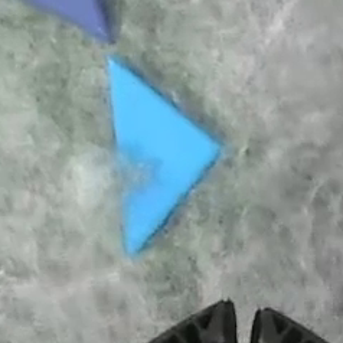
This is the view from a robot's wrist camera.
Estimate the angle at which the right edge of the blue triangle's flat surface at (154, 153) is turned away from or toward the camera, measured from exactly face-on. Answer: Toward the camera by 13°.
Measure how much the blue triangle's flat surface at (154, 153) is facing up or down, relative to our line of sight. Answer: Up by 3°.
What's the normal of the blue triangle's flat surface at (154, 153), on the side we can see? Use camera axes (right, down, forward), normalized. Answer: (-0.21, -0.03, -0.98)
